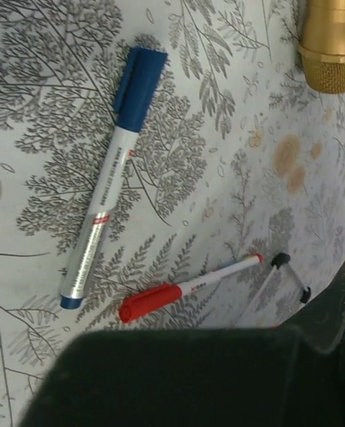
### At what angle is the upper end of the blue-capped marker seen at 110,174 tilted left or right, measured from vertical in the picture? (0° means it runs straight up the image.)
Right by 18 degrees.

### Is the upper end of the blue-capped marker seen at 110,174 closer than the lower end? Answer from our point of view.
Yes.

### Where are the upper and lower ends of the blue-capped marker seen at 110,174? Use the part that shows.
152,47 and 67,308

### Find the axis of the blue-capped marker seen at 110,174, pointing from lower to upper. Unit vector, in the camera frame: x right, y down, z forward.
[0.29, -0.91, -0.30]

